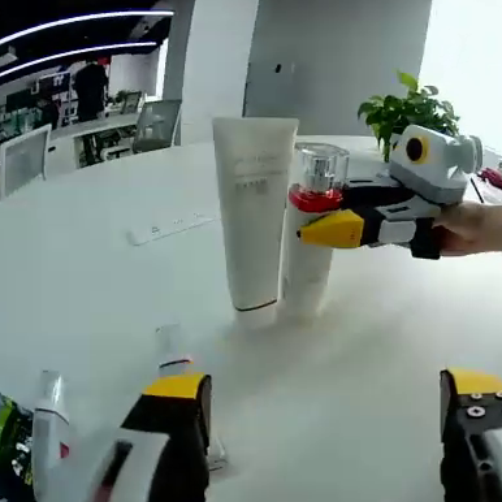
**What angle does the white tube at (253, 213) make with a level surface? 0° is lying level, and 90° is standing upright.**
87 degrees

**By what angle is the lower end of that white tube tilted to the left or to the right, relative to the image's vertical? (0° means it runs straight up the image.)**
0 degrees

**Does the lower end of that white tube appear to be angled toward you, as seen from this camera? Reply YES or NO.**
NO

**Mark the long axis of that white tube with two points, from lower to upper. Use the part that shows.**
(255, 309) and (256, 117)

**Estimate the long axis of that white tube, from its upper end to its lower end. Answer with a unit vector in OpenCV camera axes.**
(0.02, 0.86, 0.52)

